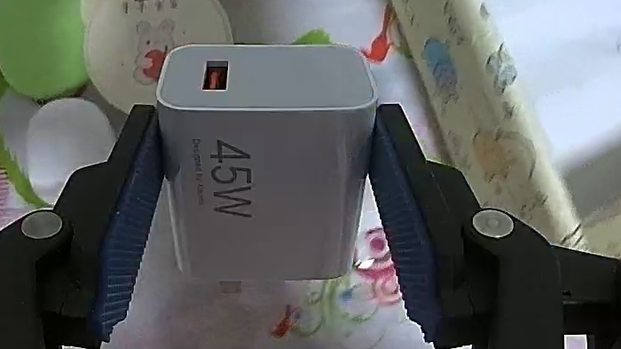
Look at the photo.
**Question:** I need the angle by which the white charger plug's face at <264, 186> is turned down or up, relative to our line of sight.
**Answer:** 40 deg down

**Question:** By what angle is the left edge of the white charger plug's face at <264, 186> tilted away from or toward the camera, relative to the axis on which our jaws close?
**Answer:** 1 deg away

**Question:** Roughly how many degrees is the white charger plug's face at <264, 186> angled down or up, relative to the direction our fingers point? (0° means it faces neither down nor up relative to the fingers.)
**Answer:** 4 deg down

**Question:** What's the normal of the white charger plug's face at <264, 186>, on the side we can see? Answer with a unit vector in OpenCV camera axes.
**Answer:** [0.06, 0.63, -0.77]

